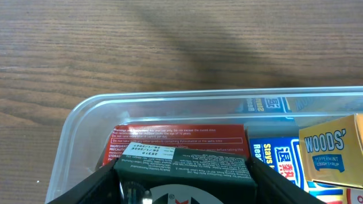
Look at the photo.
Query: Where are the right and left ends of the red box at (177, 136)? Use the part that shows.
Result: (248, 140) and (105, 133)
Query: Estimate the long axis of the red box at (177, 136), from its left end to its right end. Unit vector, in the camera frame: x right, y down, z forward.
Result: (1.00, 0.04, -0.03)
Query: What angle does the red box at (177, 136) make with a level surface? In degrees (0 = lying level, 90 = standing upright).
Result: 0°
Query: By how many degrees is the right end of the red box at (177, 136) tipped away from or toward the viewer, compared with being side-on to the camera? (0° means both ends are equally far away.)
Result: 3° toward the viewer
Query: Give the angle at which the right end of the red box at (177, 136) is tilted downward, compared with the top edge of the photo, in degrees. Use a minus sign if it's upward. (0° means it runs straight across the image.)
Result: 3
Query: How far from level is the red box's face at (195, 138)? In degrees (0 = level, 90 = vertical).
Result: 8°
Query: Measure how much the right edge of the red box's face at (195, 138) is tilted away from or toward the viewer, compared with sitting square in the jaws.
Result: 1° toward the viewer
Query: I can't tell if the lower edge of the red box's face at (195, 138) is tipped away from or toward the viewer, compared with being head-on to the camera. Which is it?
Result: Toward the viewer
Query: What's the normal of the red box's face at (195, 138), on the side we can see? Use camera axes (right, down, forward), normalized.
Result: (-0.01, -0.47, -0.88)
